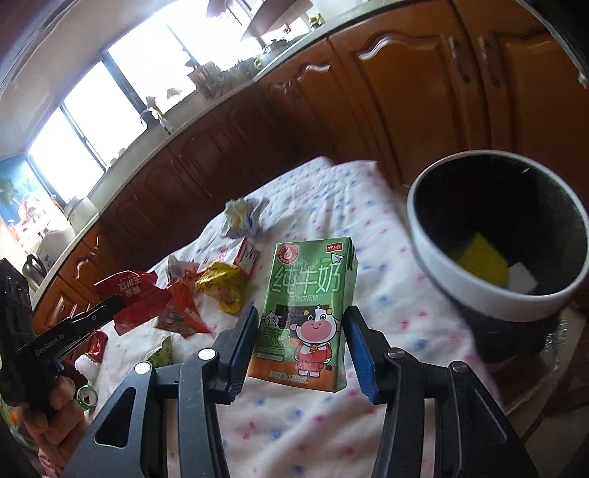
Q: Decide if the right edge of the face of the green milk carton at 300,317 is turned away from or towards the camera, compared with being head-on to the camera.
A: Towards.
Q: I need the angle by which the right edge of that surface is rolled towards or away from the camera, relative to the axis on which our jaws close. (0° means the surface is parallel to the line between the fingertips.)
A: 22 degrees towards.
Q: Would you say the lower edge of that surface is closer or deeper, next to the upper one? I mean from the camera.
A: Closer.
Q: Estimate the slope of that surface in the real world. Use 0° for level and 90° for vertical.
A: 11 degrees.
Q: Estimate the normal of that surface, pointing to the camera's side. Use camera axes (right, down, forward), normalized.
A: [-0.38, -0.59, -0.71]
